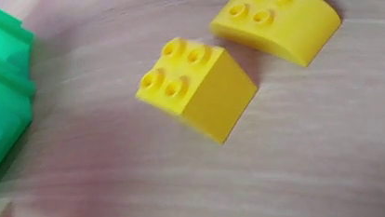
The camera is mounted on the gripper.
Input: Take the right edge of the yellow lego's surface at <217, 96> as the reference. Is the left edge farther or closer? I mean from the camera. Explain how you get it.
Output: Normal (right, down, forward): [0.69, 0.32, -0.65]
Result: closer
